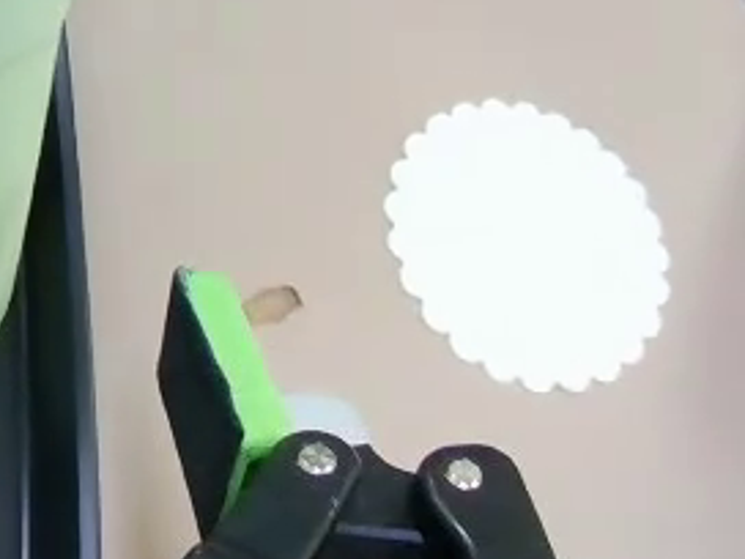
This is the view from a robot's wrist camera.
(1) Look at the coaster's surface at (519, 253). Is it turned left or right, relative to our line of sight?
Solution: right
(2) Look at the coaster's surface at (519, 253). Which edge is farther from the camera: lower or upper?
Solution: the upper edge
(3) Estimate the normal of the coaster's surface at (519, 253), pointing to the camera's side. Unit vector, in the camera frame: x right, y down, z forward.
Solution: (0.32, -0.47, -0.82)
